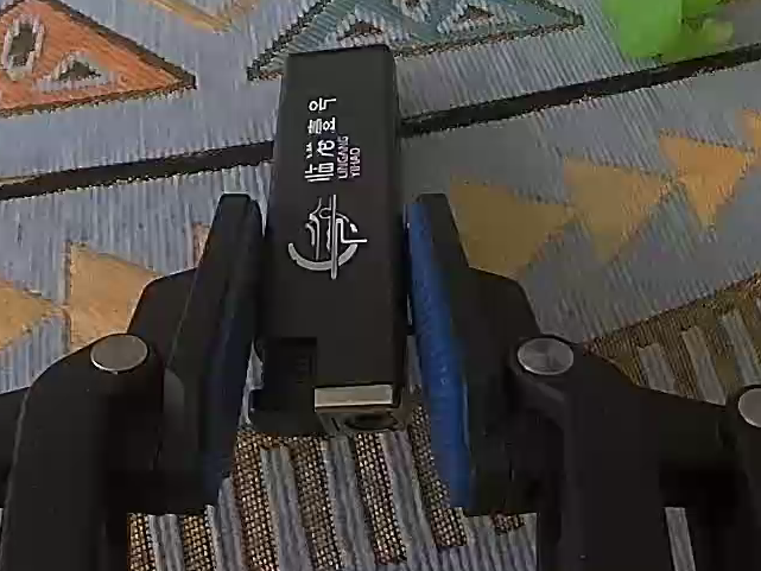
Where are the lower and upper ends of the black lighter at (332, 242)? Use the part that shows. (324, 437) and (338, 45)
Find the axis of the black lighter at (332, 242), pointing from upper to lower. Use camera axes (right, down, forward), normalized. x=0.01, y=0.86, z=-0.50
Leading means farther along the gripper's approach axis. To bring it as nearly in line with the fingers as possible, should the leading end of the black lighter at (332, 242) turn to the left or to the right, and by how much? turn it 2 degrees left
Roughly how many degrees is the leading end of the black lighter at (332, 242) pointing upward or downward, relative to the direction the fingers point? 24 degrees up
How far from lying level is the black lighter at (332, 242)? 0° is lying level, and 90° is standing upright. 8 degrees
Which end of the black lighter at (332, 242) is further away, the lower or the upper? upper
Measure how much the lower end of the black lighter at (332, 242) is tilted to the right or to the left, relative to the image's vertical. 2 degrees left
